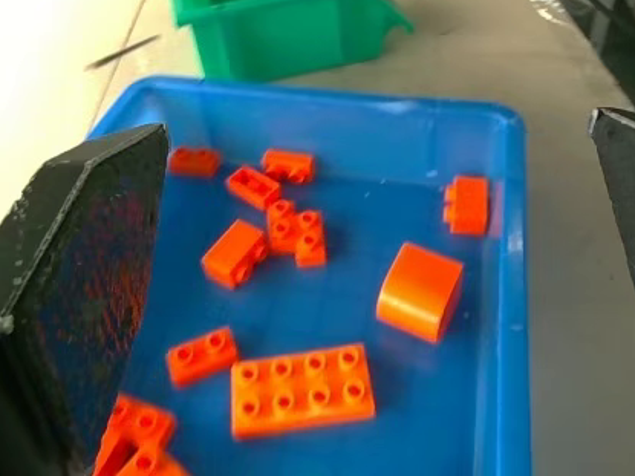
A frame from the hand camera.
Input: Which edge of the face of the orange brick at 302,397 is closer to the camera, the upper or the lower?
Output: the lower edge
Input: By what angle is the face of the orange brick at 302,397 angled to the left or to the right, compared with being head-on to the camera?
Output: 6 deg to the left
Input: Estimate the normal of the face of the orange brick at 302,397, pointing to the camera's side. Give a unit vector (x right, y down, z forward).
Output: x=-0.07, y=-0.61, z=-0.79
